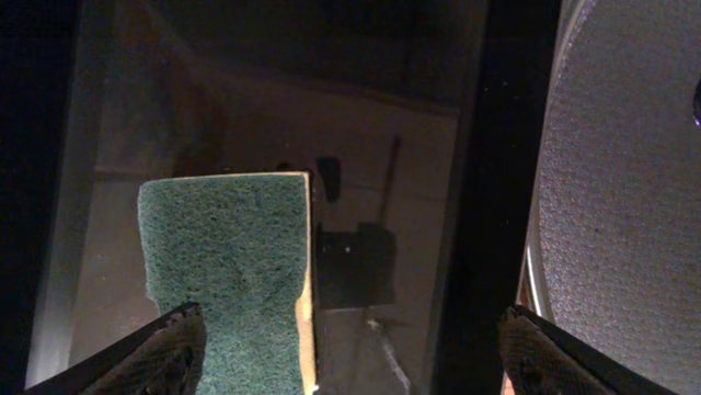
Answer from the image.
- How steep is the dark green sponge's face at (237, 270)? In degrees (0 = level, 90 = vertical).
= 4°.
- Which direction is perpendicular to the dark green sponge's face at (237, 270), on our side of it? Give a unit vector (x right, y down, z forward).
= x=0.07, y=-0.01, z=-1.00
